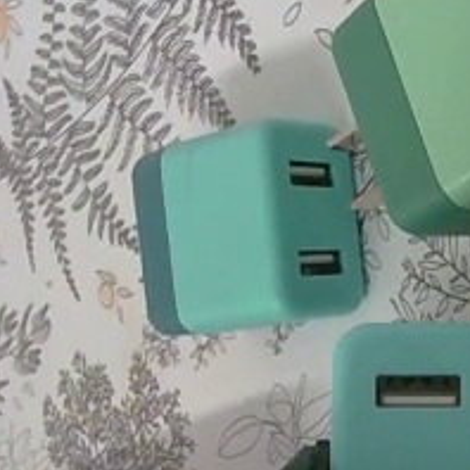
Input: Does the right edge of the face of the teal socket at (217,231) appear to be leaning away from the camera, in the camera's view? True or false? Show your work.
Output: Normal (right, down, forward): x=-0.75, y=0.01, z=-0.66
Result: false
